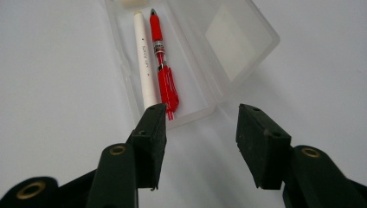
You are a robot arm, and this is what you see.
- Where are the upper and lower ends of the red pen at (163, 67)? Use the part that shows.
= (150, 9) and (174, 119)
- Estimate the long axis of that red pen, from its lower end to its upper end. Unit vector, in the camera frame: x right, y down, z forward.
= (-0.22, -0.89, 0.40)
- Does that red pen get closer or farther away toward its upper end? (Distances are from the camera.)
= Farther away
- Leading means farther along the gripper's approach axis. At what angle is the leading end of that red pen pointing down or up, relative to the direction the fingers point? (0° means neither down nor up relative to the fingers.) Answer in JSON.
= {"direction": "up", "degrees": 49}
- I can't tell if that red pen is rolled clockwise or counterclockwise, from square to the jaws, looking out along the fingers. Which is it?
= Counterclockwise
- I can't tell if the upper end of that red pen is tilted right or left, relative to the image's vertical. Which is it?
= Left
